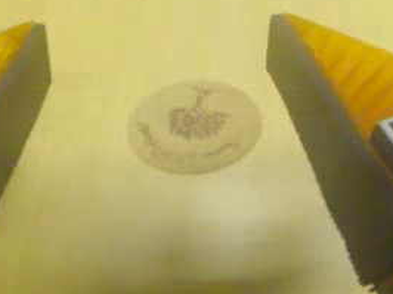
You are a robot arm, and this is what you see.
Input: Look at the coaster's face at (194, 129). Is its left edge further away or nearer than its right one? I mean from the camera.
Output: further away
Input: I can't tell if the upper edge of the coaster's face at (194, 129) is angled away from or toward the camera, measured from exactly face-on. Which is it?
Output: away
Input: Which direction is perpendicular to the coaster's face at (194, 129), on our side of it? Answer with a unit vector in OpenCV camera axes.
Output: (-0.13, -0.30, -0.94)
